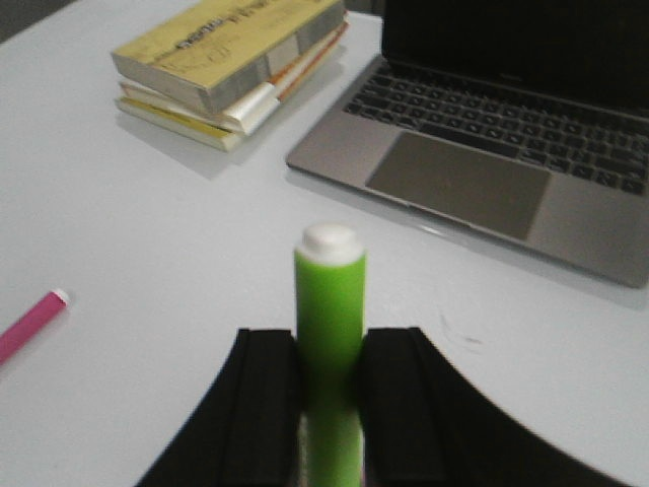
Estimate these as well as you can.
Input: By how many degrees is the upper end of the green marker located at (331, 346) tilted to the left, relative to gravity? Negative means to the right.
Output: -8
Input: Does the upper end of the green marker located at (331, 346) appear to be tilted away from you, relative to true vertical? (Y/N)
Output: Y
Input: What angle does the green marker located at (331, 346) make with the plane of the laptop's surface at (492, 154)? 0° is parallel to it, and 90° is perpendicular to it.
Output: 67 deg
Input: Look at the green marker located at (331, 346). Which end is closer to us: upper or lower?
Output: The upper end
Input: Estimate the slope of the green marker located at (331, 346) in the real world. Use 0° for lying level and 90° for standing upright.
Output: 67 deg
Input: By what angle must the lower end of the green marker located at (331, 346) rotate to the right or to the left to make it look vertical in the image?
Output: 0 deg
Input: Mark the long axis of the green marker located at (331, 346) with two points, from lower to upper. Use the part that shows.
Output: (331, 486) and (331, 223)
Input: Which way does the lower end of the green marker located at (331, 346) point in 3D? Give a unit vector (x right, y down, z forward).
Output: [0.01, 0.89, 0.46]
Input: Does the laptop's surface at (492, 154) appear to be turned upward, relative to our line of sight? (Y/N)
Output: Y
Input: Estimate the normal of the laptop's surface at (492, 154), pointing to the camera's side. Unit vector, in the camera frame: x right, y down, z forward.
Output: [-0.06, -0.64, -0.77]
